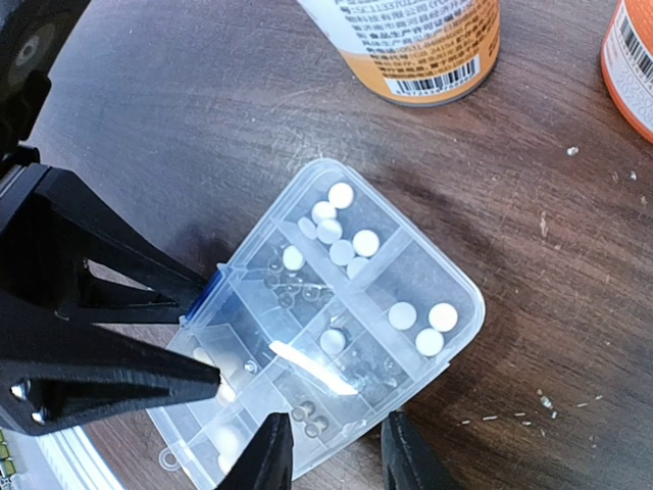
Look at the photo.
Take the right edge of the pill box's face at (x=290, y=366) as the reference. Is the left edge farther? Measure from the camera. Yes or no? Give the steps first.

Normal (right, down, forward): [-0.41, -0.08, -0.91]
Result: Yes.

